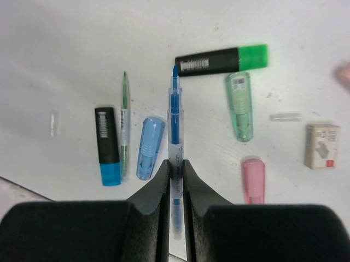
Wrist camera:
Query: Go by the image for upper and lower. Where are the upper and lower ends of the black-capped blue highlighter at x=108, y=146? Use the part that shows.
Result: x=104, y=107 and x=112, y=186
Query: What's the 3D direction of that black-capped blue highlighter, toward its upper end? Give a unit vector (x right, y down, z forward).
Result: [-0.04, -0.99, -0.16]
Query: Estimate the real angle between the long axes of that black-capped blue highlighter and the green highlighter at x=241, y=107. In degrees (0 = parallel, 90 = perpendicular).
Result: 10 degrees
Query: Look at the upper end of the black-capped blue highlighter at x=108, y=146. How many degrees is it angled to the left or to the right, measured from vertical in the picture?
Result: 6 degrees left
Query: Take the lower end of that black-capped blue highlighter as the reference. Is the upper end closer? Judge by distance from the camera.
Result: Yes
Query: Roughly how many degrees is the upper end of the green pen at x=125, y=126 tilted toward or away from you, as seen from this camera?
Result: 12 degrees toward
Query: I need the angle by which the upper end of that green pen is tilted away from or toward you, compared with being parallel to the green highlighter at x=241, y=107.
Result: 2 degrees toward
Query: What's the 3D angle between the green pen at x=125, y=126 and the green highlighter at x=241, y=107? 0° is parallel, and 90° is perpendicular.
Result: 14 degrees
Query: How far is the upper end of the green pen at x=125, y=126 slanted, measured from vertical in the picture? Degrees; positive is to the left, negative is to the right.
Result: 0
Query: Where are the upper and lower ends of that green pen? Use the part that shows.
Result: x=125, y=71 and x=124, y=179
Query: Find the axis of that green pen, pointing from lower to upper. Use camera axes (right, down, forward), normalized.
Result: [0.06, -0.98, -0.21]
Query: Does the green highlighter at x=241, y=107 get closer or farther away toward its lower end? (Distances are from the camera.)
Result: Farther away
